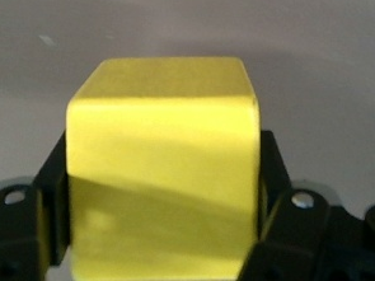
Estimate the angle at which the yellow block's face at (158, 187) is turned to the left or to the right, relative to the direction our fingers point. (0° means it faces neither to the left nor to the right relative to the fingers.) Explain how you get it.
Normal (right, down, forward): x=0.03, y=0.33, z=-0.94
Fingers: x=0.02, y=-0.42, z=0.91
Result: right by 3°
